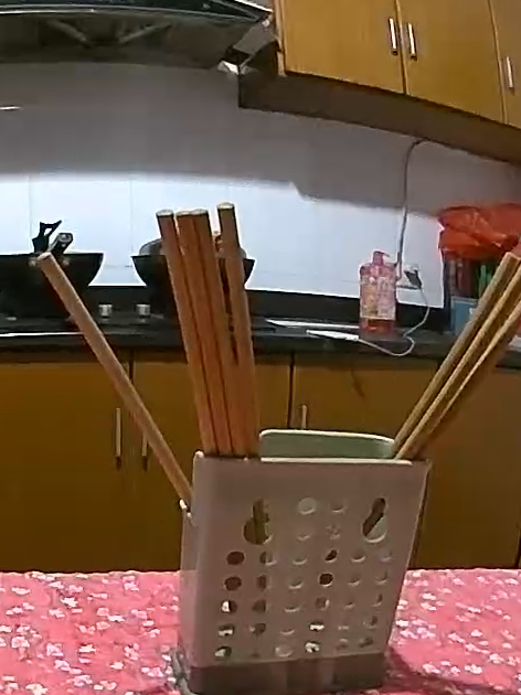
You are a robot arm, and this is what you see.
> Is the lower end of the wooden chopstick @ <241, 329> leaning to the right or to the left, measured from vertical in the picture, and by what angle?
7 degrees to the right
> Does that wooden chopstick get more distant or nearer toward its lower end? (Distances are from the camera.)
more distant
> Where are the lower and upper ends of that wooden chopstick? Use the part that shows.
<253, 456> and <224, 203>
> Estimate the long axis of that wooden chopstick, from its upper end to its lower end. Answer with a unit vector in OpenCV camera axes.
x=0.07, y=0.86, z=0.50
